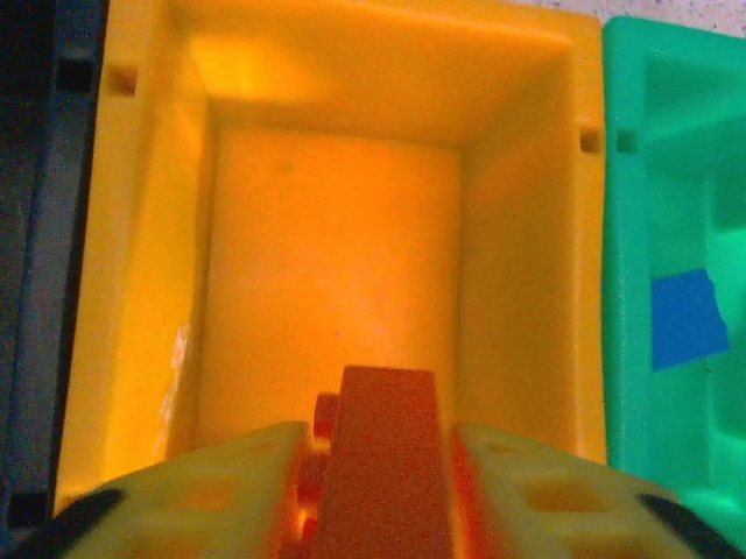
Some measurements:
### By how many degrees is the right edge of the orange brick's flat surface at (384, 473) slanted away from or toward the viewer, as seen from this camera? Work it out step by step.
Normal (right, down, forward): x=0.02, y=-0.91, z=-0.42
Result: away by 2°

